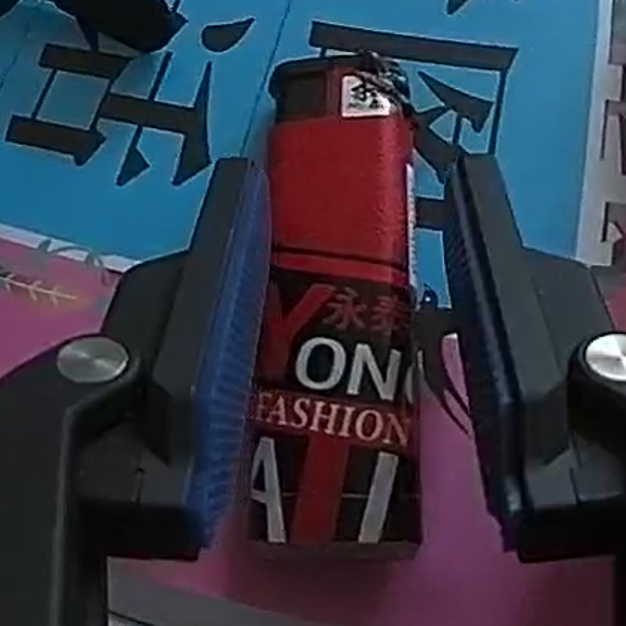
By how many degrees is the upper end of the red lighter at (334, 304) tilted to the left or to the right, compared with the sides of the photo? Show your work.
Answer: Ends: upper (338, 53); lower (331, 551)
Result: To the right by 1°.
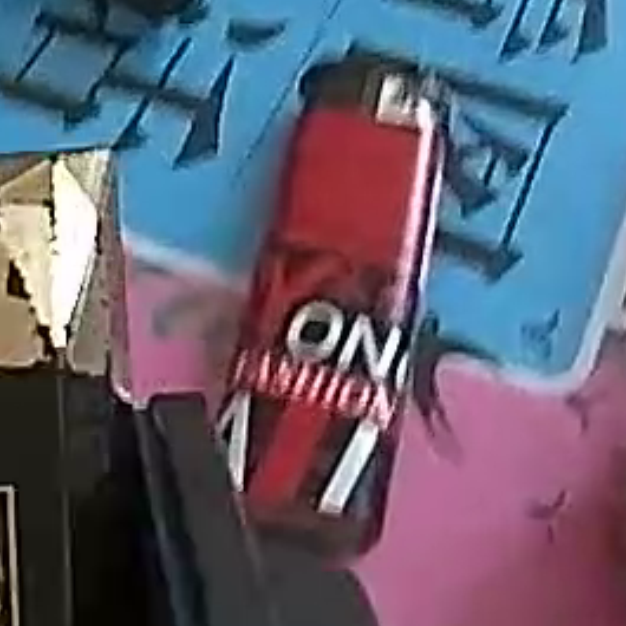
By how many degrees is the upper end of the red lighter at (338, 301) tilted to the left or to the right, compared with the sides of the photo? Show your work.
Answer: Ends: upper (381, 56); lower (287, 544)
Result: To the right by 11°.
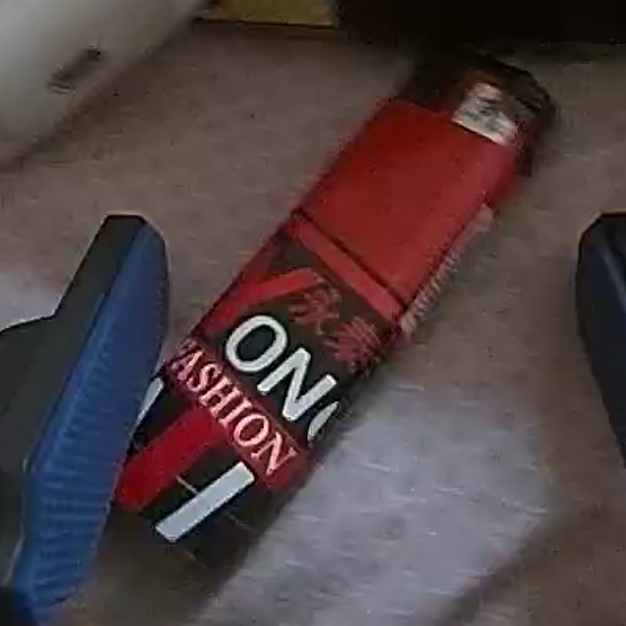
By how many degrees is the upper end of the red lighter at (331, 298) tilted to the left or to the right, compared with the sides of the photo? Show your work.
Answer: Ends: upper (504, 57); lower (152, 532)
Result: To the right by 37°.
